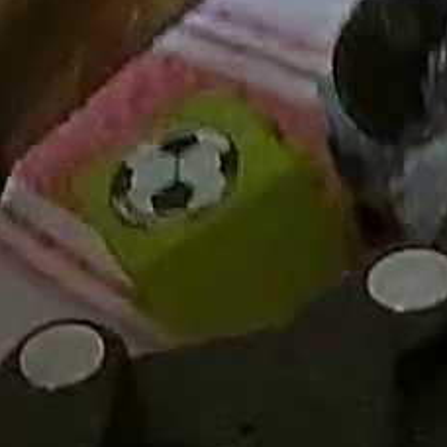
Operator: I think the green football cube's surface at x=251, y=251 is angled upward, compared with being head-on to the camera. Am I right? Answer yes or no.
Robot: no
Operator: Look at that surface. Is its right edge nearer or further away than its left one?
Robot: further away
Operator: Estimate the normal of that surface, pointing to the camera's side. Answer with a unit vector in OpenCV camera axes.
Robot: [0.41, 0.50, -0.77]
